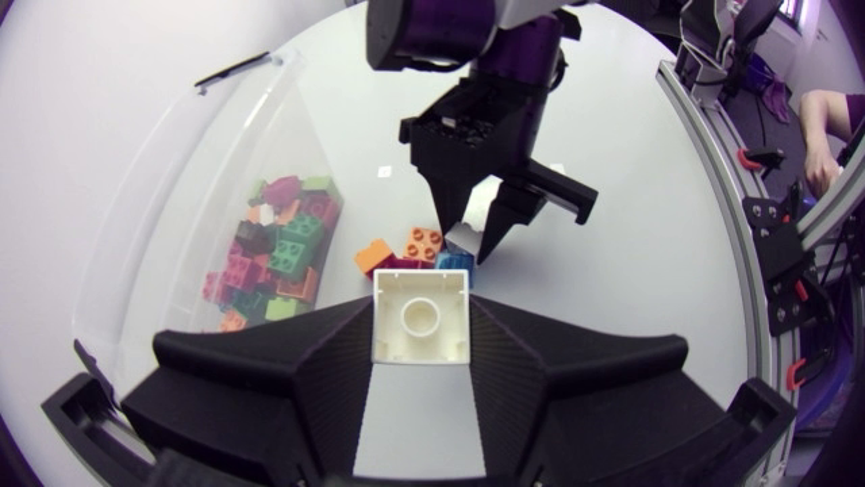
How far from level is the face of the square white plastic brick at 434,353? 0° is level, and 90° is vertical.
13°
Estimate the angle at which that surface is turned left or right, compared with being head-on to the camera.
right by 3°
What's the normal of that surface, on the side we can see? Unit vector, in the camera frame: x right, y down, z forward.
[0.04, -0.33, -0.95]
